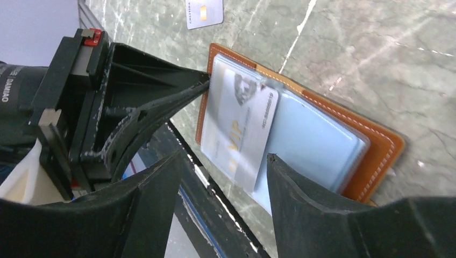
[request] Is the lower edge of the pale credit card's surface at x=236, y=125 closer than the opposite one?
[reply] No
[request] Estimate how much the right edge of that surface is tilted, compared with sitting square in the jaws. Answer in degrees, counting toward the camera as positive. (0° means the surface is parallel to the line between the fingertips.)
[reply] 49
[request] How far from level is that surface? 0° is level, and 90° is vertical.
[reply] 1 degree
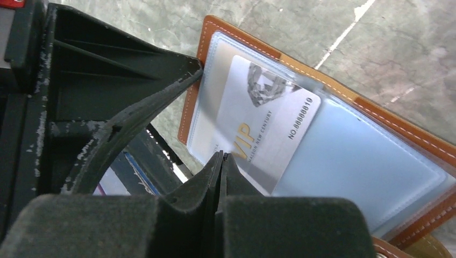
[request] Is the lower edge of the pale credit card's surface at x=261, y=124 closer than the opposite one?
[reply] No
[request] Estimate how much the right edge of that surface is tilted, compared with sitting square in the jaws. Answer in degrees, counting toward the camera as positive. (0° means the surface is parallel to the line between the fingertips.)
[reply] 36
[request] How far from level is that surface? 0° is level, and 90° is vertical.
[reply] 1 degree
